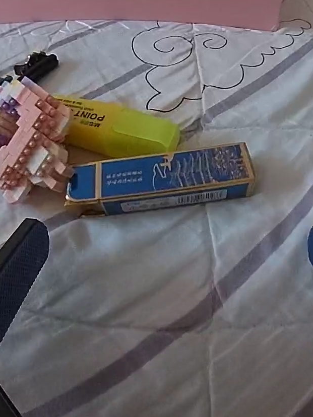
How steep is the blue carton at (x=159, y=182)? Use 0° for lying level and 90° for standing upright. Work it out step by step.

Ends: right (x=253, y=167); left (x=64, y=193)
Axis, left to right (right, down, forward): (0.99, -0.14, -0.04)
Up: (-0.07, -0.44, -0.89)
Result: 2°

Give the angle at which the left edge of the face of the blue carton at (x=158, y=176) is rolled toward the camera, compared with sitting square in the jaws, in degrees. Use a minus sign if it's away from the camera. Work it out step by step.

Normal (right, down, forward): (-0.09, -0.39, -0.92)
Line between the fingertips: (1.00, 0.01, -0.06)
Result: -2

